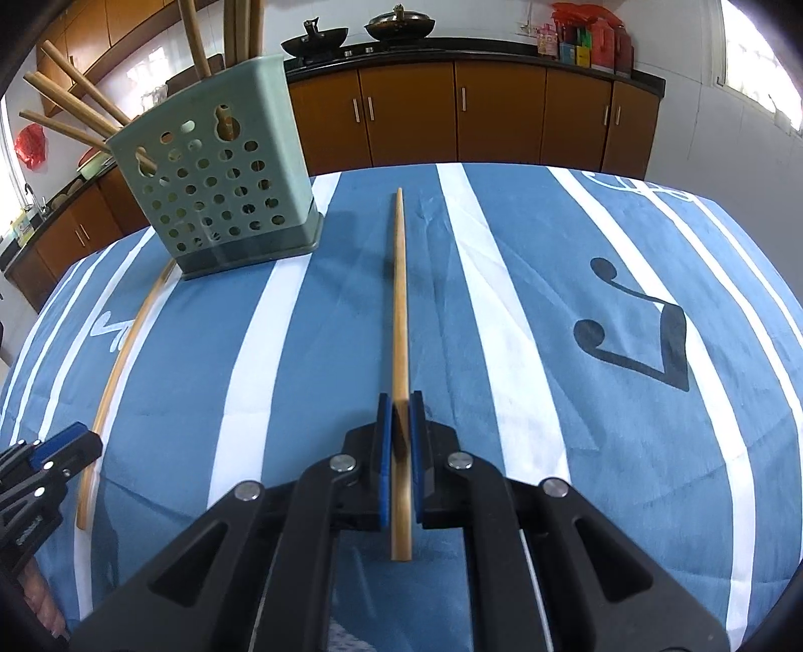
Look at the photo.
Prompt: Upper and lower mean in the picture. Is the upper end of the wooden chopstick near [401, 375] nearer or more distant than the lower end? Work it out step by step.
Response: Ends: upper [398, 188]; lower [404, 561]
Axis, lower to upper (right, down, forward): [-0.01, -0.76, 0.65]
Result: more distant

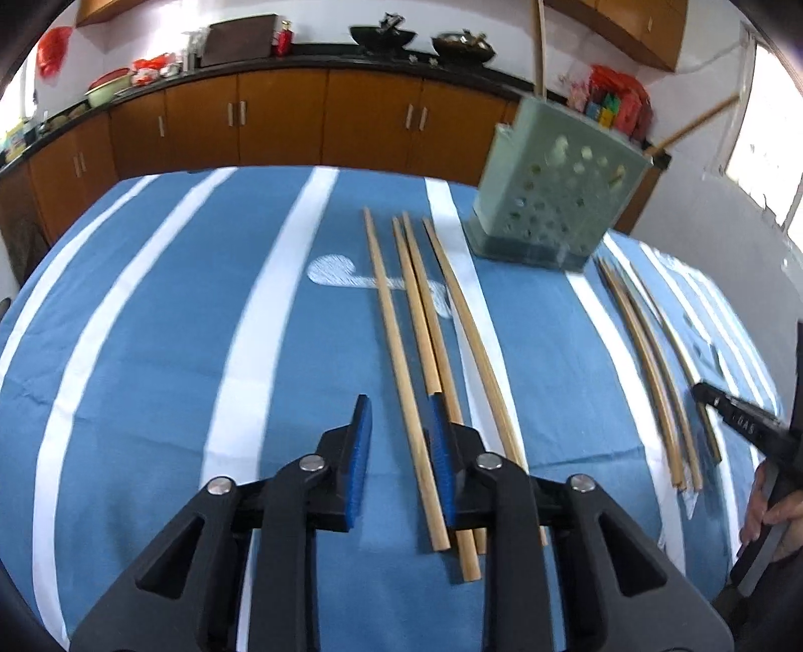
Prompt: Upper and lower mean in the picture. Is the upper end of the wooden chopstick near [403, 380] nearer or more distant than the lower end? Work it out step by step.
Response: Ends: upper [366, 208]; lower [441, 550]
Axis, lower to upper (right, down, forward): [-0.19, -0.76, 0.63]
Result: more distant

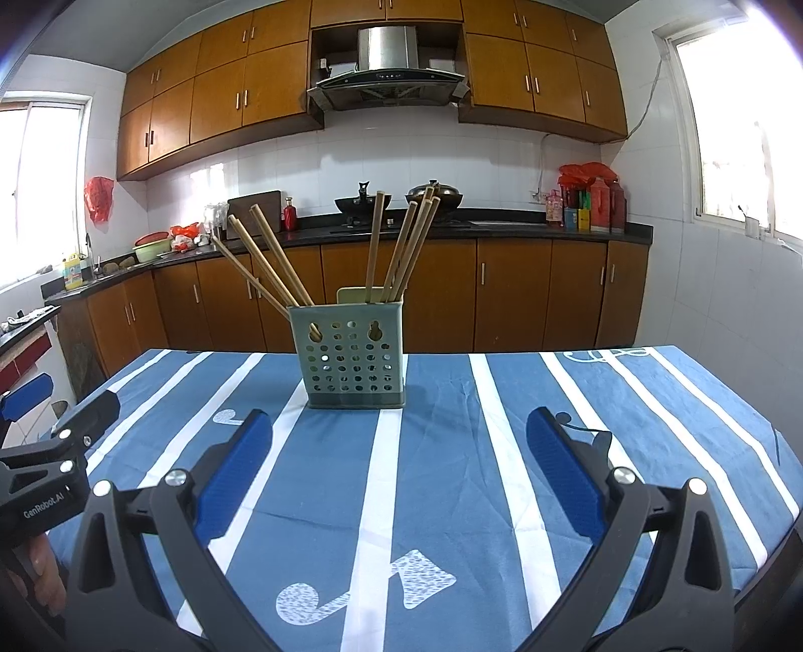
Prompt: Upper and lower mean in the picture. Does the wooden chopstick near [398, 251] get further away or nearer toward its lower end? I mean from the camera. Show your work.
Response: Ends: lower [382, 302]; upper [414, 201]
Axis, upper to lower (right, down, forward): [-0.27, 0.69, 0.68]
Result: further away

